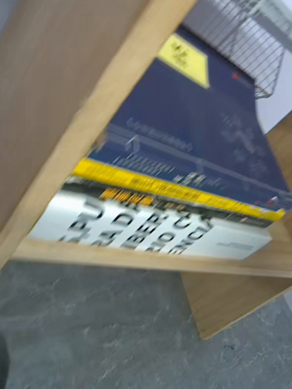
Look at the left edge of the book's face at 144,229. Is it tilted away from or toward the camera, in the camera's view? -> Toward.
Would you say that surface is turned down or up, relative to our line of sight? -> Down.
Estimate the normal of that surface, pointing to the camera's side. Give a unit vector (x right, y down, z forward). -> (0.27, 0.80, -0.54)
